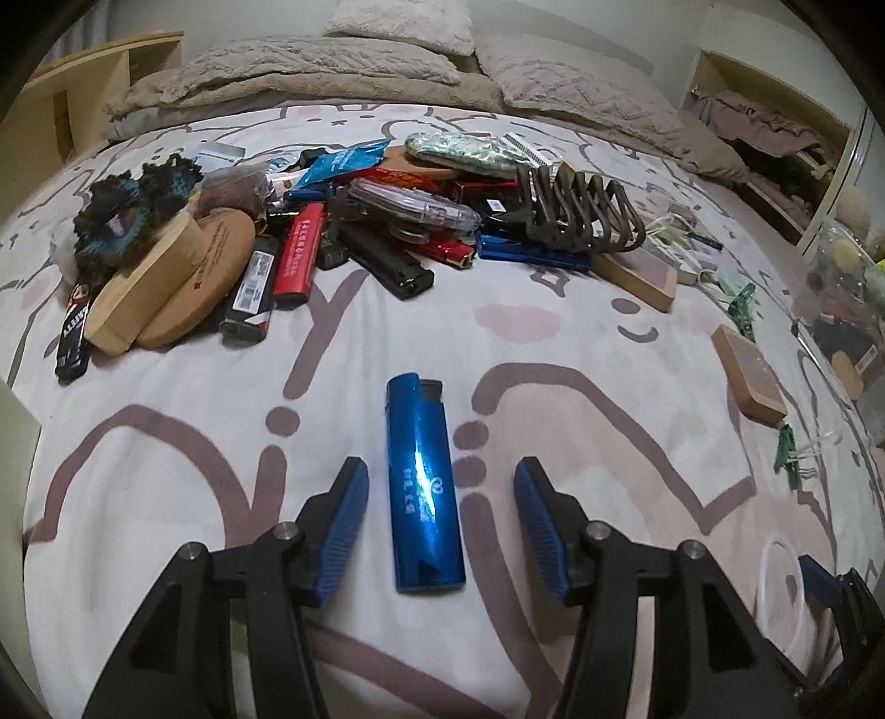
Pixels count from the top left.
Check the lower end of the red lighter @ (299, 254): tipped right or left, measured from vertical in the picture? left
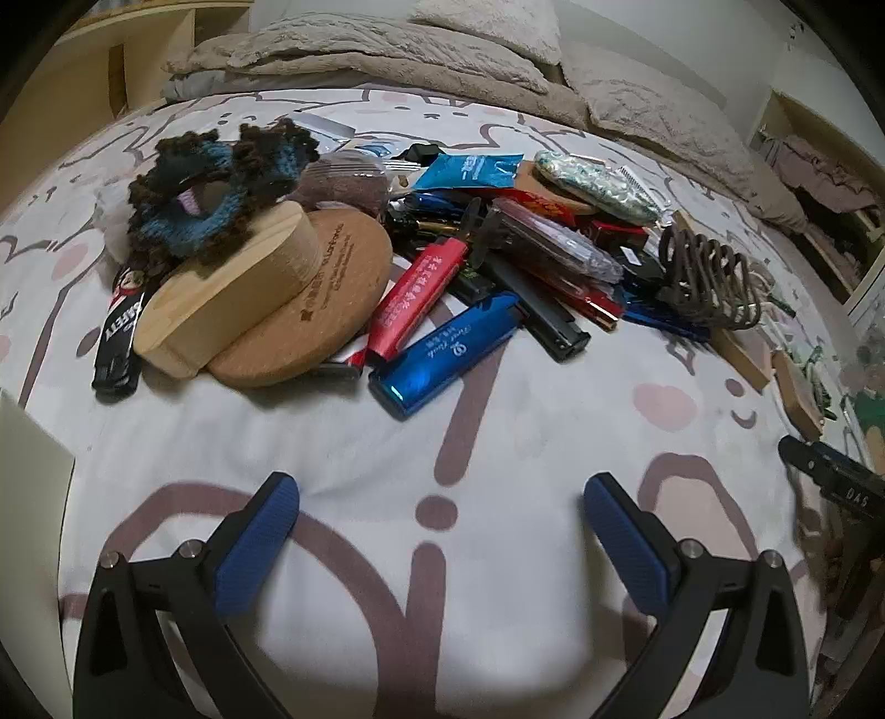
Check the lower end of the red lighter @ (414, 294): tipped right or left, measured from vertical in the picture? left
